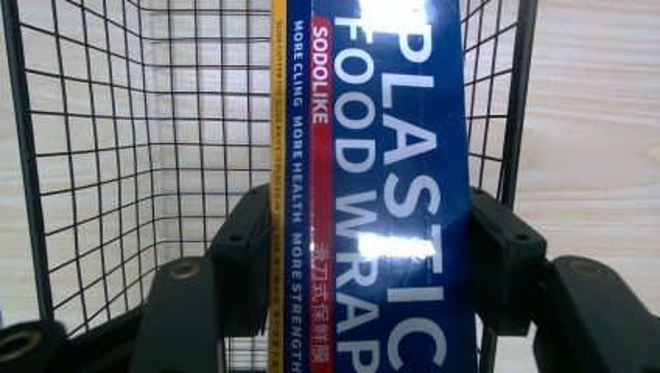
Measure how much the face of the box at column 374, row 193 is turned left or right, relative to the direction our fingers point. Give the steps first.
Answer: Normal (right, down, forward): x=0.11, y=-0.04, z=-0.99
Fingers: x=0.00, y=-0.30, z=0.95
Result: right by 7°
